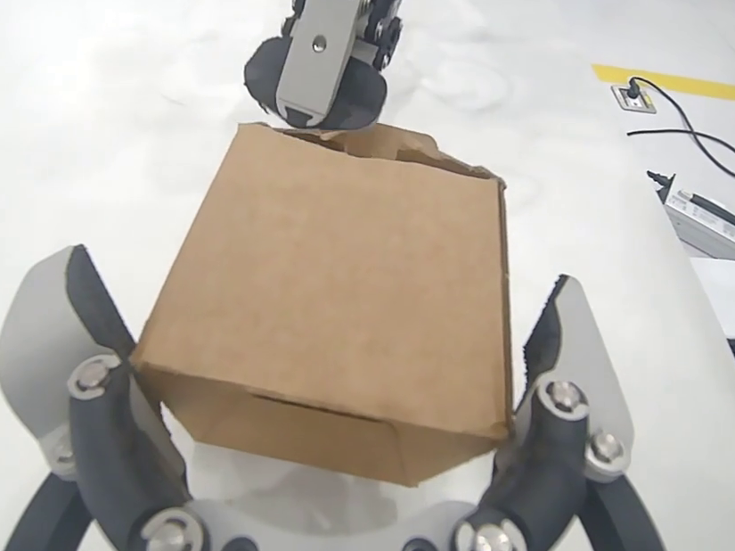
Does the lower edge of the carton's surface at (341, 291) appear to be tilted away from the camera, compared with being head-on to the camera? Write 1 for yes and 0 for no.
0
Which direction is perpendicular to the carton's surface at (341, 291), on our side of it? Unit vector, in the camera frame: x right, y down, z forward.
x=0.17, y=-0.53, z=-0.83
